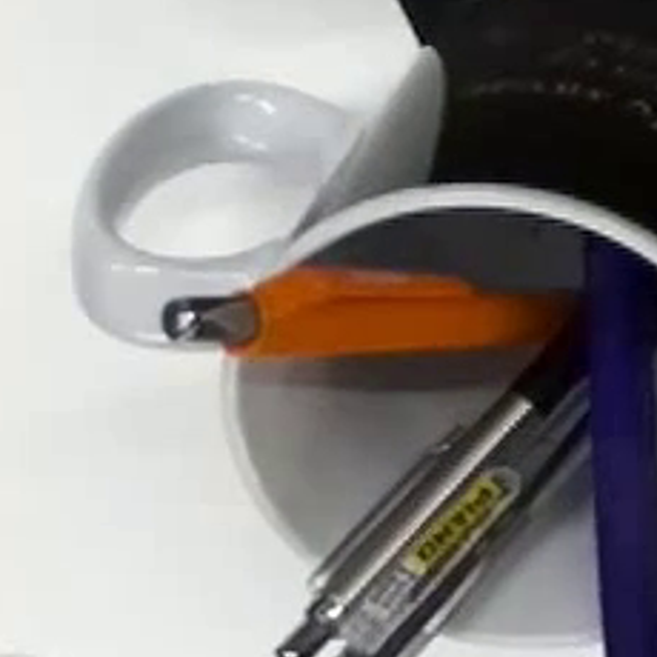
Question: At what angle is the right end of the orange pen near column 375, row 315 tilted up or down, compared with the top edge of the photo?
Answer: 1 deg down

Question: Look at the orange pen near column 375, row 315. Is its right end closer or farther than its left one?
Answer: farther

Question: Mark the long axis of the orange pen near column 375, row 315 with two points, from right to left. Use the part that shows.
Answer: column 572, row 318 and column 164, row 313

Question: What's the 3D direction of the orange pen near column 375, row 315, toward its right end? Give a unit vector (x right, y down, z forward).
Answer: (0.71, 0.00, 0.70)

